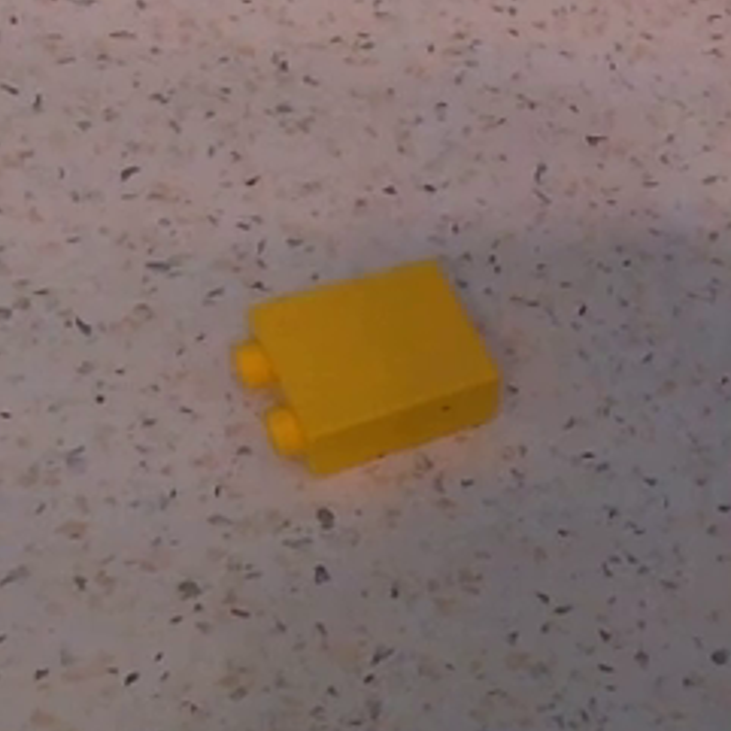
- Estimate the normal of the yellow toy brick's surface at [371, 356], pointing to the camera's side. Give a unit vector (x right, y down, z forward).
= (-0.01, -0.55, -0.83)
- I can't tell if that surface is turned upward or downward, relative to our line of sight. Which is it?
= Upward.
